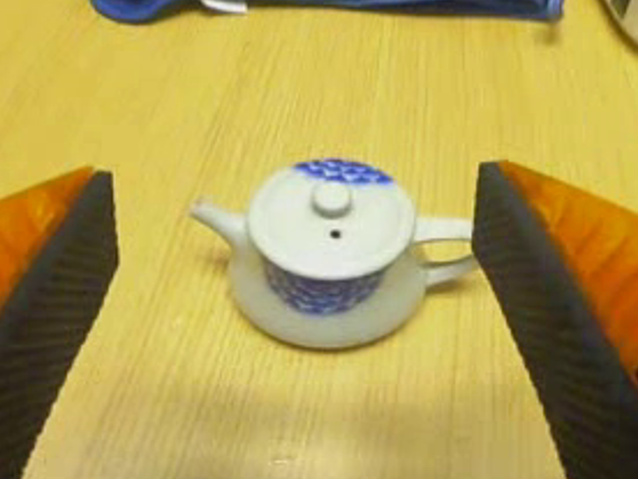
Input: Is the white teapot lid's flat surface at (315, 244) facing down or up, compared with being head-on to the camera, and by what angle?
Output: Up by 18 deg
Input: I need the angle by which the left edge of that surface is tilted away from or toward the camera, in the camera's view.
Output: Toward by 4 deg
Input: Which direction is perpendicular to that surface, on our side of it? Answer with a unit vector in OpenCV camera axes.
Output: [0.06, -0.32, -0.95]
